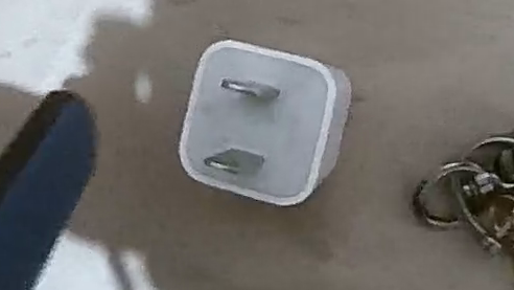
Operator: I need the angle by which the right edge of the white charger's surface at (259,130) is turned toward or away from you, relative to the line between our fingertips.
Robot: 6° toward me
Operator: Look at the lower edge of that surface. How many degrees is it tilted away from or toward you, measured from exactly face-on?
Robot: 5° away from me
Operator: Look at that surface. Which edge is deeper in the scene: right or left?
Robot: the left edge
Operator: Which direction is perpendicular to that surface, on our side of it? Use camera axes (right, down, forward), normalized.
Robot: (-0.23, 0.10, -0.97)
